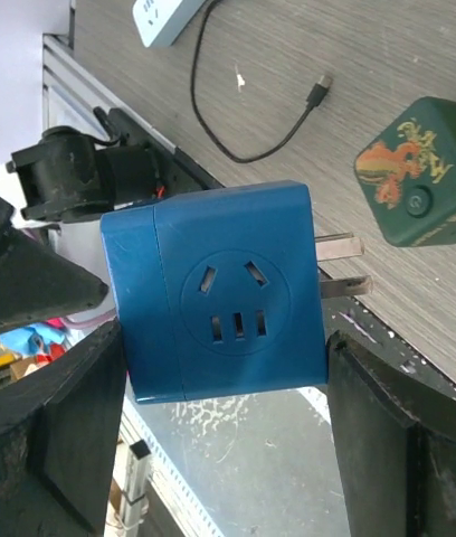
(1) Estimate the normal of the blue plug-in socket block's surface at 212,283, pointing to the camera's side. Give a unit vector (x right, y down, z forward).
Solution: x=-0.06, y=0.20, z=-0.98
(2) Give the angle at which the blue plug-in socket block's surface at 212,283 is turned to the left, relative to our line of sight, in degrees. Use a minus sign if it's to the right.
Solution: 5
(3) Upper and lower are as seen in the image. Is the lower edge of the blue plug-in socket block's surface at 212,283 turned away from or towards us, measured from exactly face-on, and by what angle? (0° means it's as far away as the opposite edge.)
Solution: away from us by 13°
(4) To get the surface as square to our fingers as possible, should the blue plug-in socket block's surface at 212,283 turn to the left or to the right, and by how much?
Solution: turn it to the right by 3°
